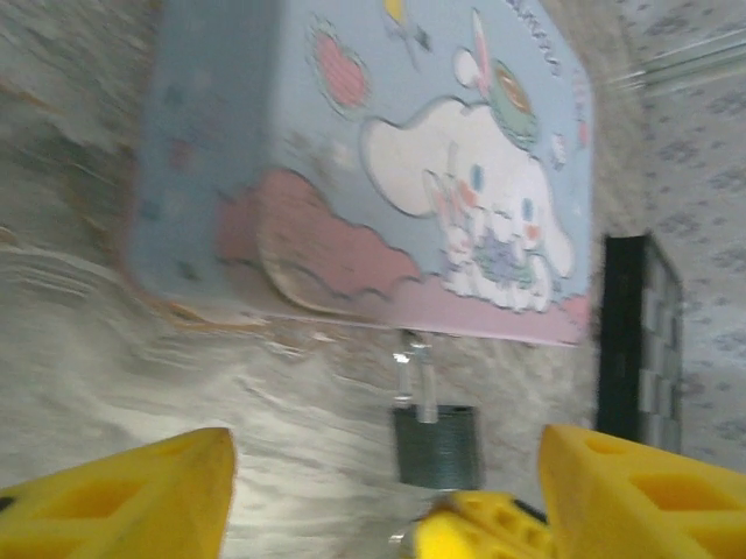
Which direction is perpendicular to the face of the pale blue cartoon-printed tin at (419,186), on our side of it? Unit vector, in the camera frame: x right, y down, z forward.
x=0.72, y=-0.03, z=-0.69

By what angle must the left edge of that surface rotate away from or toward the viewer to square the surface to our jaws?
turn it away from the viewer by 48°

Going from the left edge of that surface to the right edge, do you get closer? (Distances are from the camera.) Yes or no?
no

